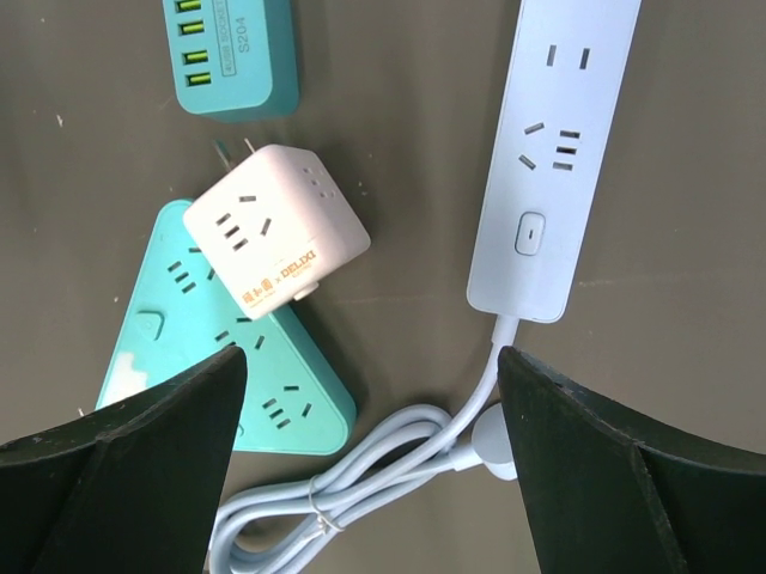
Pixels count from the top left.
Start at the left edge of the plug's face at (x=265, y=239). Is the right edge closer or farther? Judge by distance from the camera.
closer
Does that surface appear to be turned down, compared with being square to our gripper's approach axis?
no
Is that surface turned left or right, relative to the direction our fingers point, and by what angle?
left by 14 deg
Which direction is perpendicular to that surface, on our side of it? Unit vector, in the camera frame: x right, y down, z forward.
[-0.18, 0.17, -0.97]
